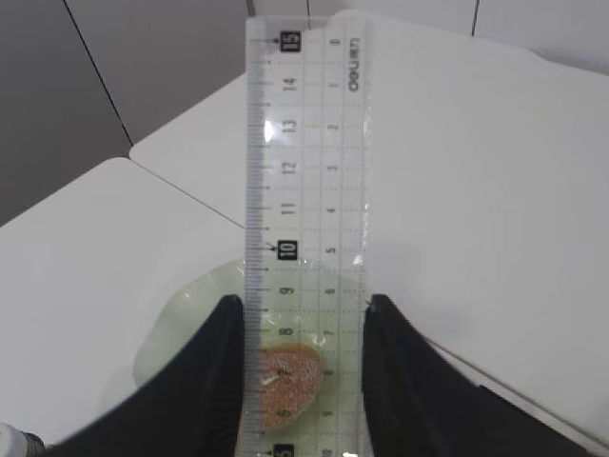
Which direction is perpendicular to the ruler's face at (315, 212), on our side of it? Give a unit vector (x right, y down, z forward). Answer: x=0.06, y=0.12, z=-0.99
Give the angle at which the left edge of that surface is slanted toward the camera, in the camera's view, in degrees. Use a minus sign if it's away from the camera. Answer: 5
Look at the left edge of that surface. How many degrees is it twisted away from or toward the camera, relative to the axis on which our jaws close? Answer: toward the camera by 2 degrees
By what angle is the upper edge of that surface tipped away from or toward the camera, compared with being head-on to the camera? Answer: toward the camera by 5 degrees
